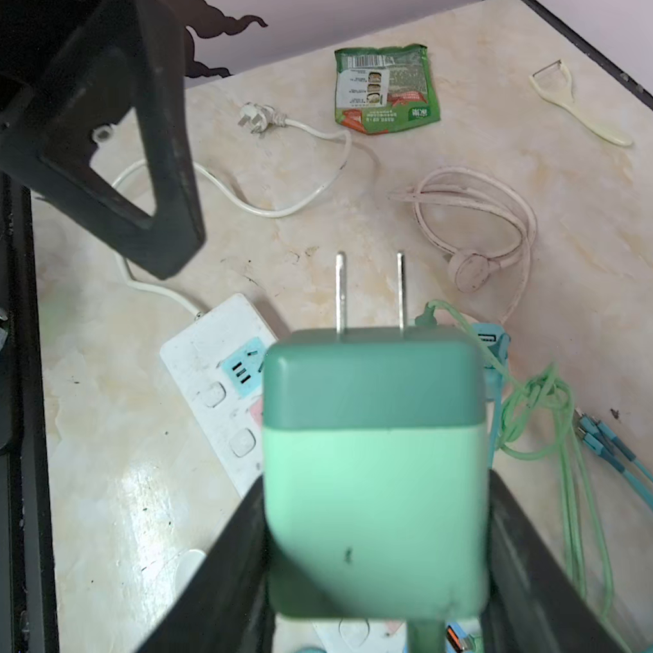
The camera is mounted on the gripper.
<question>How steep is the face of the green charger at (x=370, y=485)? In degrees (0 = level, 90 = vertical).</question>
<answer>33°</answer>
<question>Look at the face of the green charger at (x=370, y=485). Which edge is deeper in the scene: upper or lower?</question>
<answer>Lower</answer>
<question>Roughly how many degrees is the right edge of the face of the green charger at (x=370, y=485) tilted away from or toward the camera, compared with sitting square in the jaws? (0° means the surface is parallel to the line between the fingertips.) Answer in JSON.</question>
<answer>{"direction": "toward", "degrees": 2}</answer>
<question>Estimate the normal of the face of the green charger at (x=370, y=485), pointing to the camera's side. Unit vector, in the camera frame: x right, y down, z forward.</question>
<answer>x=-0.15, y=0.15, z=-0.98</answer>
